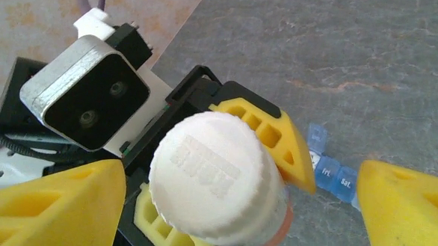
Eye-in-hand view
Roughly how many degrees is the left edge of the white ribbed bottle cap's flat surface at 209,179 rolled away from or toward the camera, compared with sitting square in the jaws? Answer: 8° away.
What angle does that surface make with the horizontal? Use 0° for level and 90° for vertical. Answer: 24°.
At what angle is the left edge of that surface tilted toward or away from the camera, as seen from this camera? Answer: 14° away.
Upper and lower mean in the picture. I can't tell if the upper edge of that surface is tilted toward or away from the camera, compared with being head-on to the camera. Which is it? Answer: Away.
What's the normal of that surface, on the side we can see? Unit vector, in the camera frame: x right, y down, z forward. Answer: (-0.21, -0.31, -0.93)
